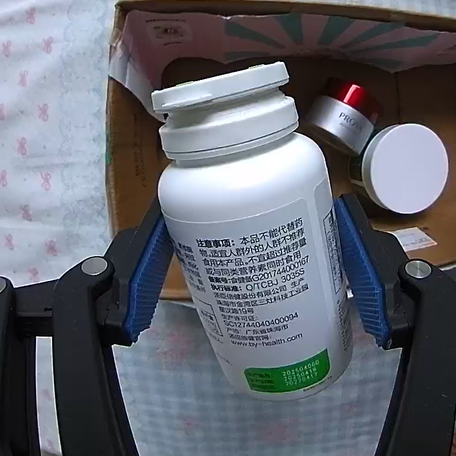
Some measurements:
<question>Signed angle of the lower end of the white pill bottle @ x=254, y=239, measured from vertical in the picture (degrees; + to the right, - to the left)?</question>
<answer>14</answer>
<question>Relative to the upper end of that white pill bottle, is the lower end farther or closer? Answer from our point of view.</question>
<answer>Farther.</answer>
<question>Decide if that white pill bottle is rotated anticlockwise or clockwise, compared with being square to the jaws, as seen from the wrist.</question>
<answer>Anticlockwise.</answer>
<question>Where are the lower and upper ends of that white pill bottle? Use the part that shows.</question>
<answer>x=298, y=398 and x=214, y=75</answer>
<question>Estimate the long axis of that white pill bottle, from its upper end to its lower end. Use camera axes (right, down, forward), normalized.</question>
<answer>x=0.24, y=0.92, z=0.30</answer>
